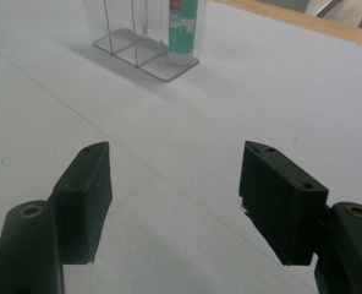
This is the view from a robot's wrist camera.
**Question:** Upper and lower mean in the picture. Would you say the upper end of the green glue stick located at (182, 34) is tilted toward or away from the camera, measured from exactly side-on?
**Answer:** toward

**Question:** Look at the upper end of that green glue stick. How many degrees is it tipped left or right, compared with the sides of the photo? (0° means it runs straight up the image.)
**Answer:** right by 2°

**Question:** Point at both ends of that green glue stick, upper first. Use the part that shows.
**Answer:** (183, 0) and (181, 65)

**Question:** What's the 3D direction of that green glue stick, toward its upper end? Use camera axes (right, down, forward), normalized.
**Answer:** (0.03, -0.62, -0.78)

